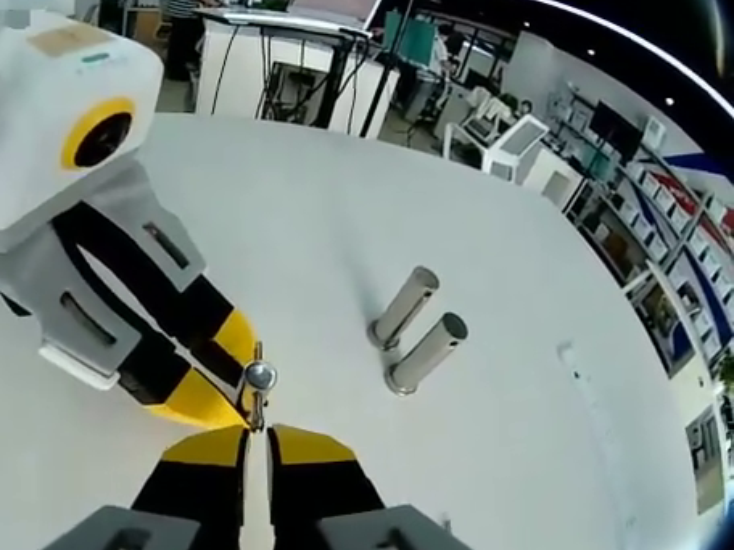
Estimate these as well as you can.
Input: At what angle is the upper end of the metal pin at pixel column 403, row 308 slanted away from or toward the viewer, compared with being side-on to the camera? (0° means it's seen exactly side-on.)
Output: toward by 38°
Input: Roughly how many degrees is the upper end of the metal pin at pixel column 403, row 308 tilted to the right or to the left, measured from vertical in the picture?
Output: right by 37°
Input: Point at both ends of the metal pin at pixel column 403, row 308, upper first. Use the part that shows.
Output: column 431, row 270 and column 375, row 345
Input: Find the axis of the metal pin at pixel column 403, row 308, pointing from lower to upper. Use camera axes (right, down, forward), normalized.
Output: (0.41, -0.69, -0.59)
